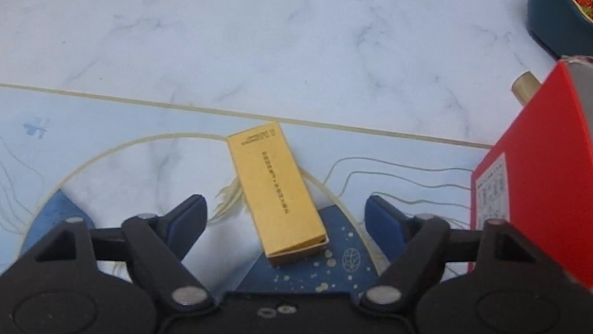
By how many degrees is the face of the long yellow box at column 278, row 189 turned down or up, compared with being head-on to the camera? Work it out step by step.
Normal (right, down, forward): [-0.02, -0.44, -0.90]
Result: Up by 22 deg
